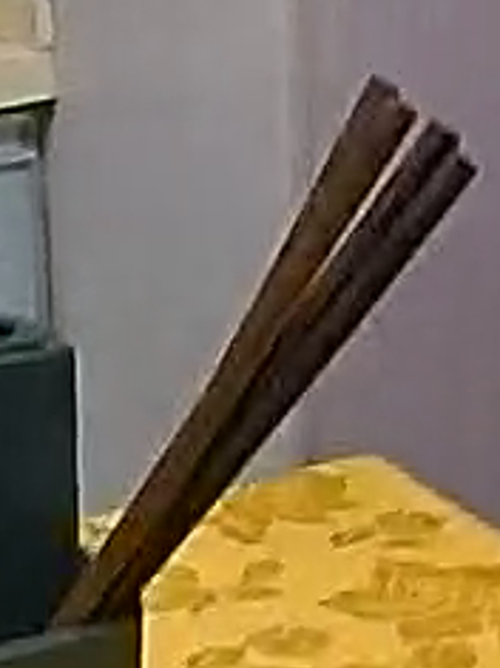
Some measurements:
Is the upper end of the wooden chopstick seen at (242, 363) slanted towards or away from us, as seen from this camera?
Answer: towards
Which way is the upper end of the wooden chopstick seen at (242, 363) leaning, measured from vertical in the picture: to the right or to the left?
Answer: right
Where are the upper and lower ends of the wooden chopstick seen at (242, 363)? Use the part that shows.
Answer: (395, 87) and (80, 637)
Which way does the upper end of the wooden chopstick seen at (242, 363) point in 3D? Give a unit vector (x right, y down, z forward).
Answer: (0.48, -0.83, -0.27)
